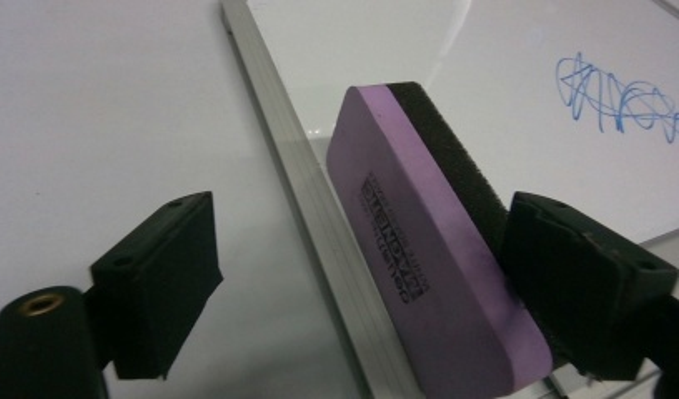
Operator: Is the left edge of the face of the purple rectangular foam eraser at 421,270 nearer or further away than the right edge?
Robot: further away
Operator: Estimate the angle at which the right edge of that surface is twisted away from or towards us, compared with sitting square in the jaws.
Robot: 63 deg towards
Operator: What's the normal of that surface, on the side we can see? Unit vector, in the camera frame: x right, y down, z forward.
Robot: (-0.88, 0.12, -0.47)
